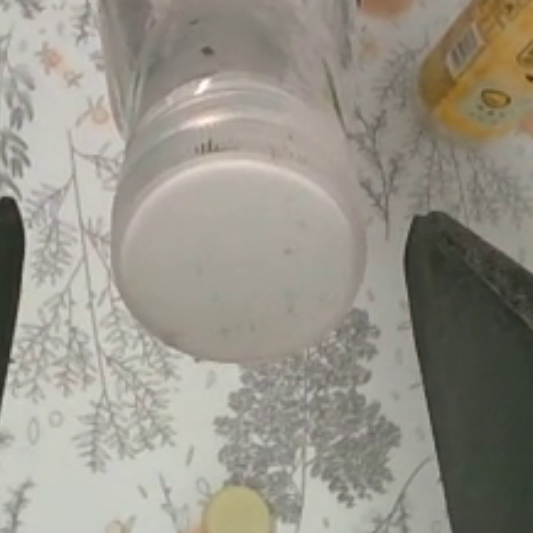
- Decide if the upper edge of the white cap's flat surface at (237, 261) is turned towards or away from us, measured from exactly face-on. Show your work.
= Normal (right, down, forward): (0.01, 0.57, -0.82)
Result: Towards
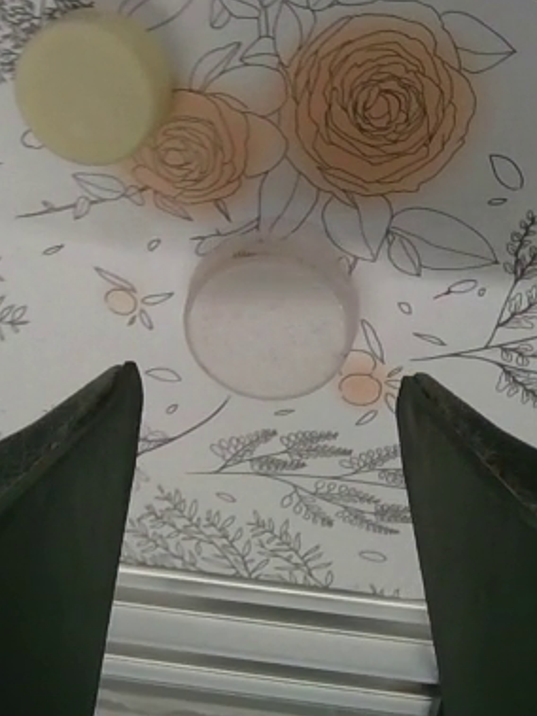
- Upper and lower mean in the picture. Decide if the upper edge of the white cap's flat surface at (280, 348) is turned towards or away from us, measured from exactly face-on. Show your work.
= Normal (right, down, forward): (-0.21, 0.43, -0.88)
Result: Towards
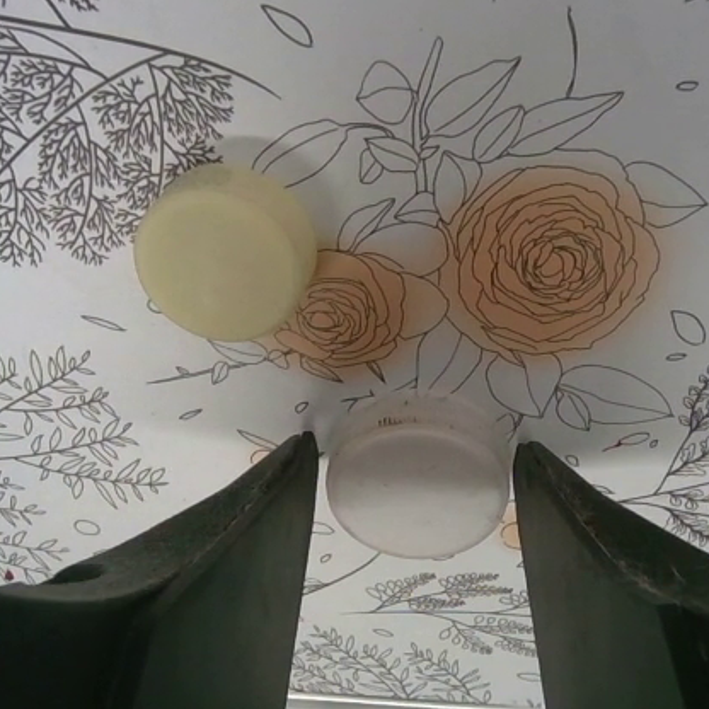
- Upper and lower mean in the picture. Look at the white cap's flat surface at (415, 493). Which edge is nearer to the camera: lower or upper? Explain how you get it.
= Normal (right, down, forward): (-0.09, 0.52, -0.85)
Result: Upper
